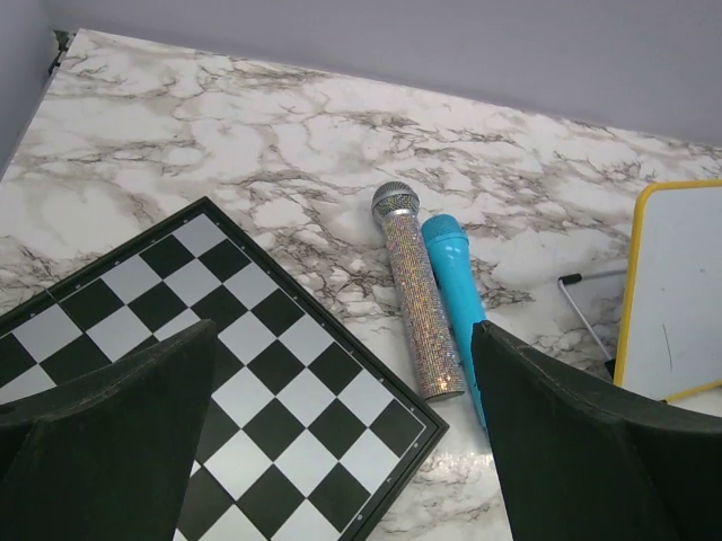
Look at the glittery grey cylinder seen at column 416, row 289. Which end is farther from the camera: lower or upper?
Upper.
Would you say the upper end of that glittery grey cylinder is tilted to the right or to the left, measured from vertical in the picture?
Left.
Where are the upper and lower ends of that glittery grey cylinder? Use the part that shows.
column 387, row 183 and column 445, row 398
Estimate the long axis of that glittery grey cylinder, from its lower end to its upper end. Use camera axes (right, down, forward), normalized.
(-0.19, -0.88, 0.44)
